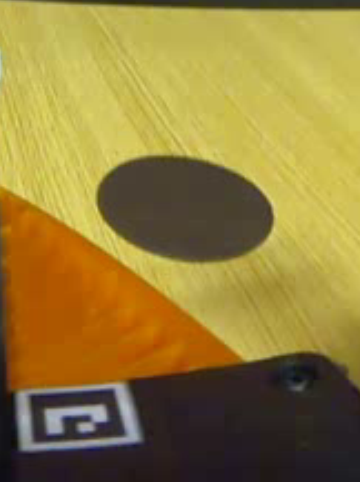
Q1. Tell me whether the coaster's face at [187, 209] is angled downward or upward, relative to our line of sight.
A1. Up

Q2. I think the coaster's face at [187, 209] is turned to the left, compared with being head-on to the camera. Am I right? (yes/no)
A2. No

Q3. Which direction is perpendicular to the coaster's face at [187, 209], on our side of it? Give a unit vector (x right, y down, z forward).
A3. [0.29, -0.67, -0.69]

